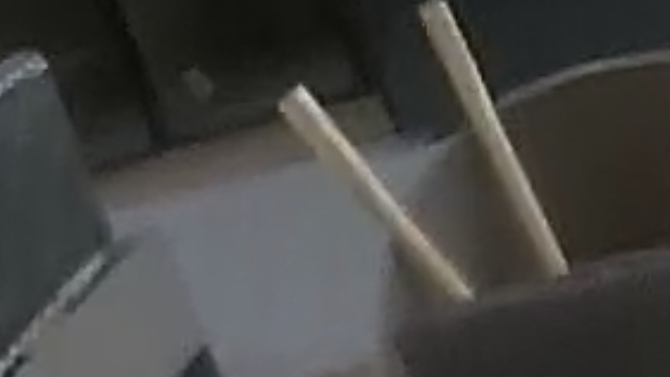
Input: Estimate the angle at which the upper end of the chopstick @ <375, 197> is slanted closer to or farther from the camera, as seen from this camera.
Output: Closer to the camera by 4 degrees
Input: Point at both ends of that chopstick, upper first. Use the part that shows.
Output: <285, 93> and <465, 301>
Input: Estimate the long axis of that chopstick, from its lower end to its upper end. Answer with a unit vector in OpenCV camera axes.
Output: x=-0.66, y=-0.75, z=-0.05
